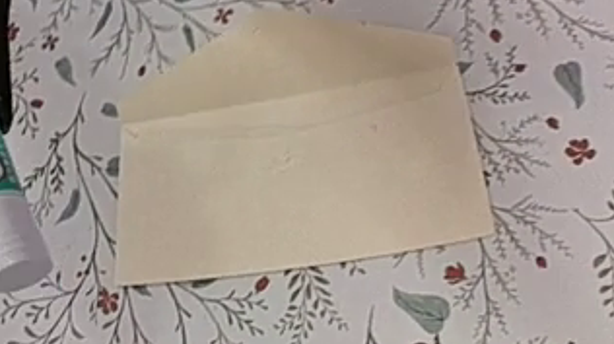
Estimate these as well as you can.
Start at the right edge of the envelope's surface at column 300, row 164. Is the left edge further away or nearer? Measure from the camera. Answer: further away
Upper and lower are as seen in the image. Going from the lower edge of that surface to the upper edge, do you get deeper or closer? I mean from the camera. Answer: deeper
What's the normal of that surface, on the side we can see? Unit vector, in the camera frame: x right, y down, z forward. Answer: [-0.19, -0.36, -0.91]
